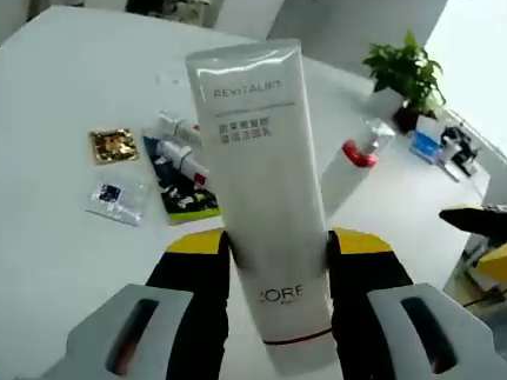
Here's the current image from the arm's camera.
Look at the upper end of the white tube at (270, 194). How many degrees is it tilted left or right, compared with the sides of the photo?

10 deg left.

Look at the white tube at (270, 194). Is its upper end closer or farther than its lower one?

Closer.

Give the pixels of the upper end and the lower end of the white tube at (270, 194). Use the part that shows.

(245, 43) and (298, 341)

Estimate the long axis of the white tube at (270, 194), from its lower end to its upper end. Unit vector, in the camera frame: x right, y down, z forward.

(-0.17, -0.96, -0.24)

